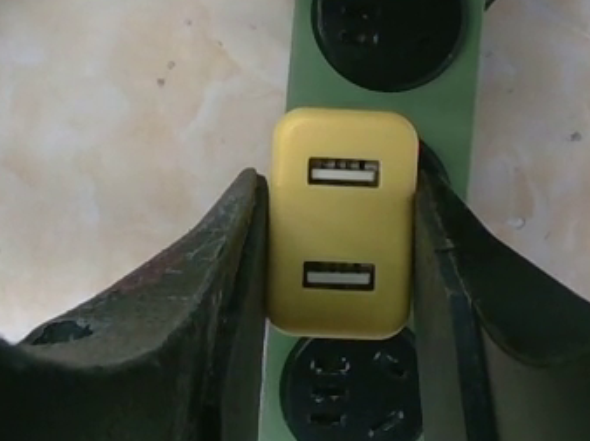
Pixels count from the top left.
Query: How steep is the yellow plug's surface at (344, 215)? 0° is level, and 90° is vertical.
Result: 4 degrees
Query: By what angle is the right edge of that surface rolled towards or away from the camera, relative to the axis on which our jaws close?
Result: 2 degrees away from the camera
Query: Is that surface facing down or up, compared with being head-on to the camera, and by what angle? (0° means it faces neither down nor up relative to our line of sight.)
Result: 8 degrees down
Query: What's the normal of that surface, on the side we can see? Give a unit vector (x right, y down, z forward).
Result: x=-0.05, y=0.15, z=-0.99
